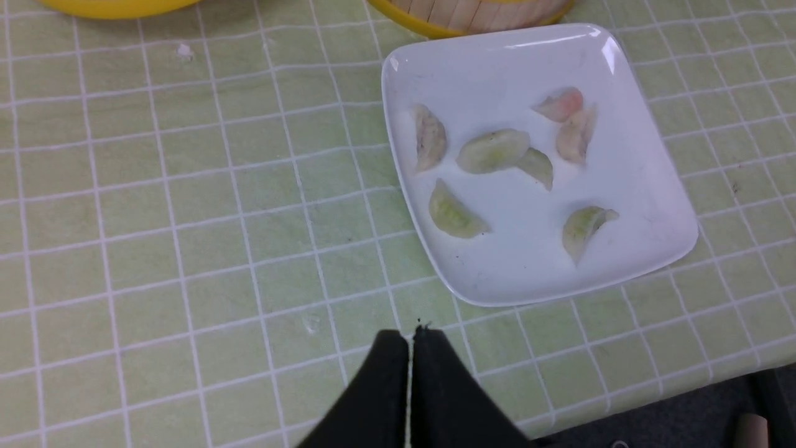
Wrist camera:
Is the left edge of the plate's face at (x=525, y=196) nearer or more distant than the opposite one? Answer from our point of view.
Nearer.
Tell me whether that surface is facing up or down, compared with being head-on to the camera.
Up.
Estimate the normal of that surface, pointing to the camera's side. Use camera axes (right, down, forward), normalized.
(0.18, -0.31, -0.93)
